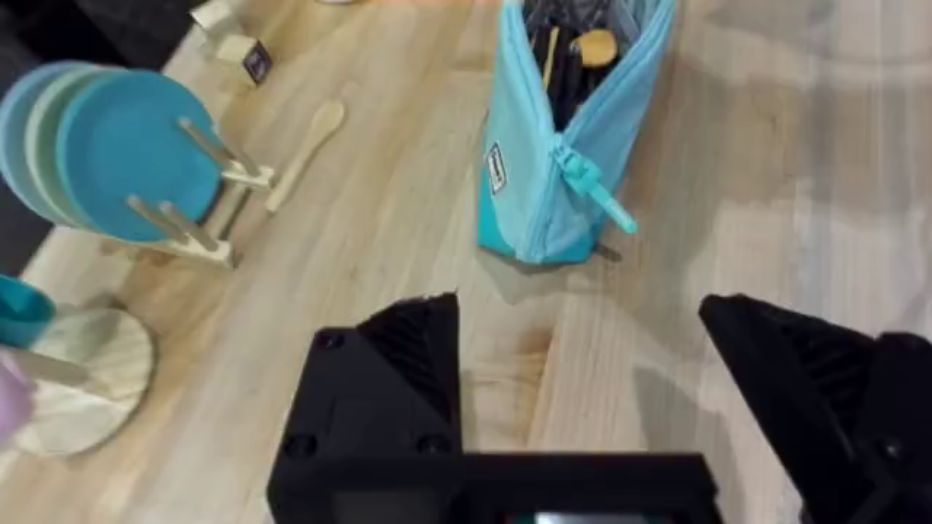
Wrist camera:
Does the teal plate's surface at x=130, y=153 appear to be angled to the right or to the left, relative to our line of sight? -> right
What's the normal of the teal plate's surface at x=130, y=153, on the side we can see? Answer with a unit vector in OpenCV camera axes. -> x=0.91, y=0.18, z=-0.37
